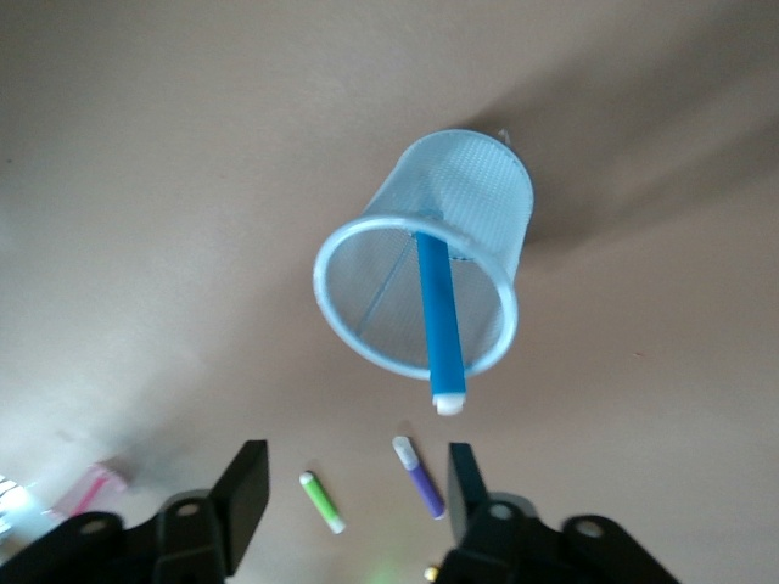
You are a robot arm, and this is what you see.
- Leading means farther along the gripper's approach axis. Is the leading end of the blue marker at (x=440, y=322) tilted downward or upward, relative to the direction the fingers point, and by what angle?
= 63° up
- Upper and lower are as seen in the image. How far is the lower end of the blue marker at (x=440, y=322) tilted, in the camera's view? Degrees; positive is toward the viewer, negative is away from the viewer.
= 17
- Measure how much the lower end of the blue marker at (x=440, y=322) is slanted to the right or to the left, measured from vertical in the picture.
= 6° right
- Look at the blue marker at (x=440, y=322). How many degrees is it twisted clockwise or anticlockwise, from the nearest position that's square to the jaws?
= 4° anticlockwise
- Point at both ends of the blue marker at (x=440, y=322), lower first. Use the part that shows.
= (x=450, y=415) and (x=429, y=231)
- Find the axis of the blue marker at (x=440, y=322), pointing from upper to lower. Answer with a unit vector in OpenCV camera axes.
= x=0.07, y=0.93, z=-0.35
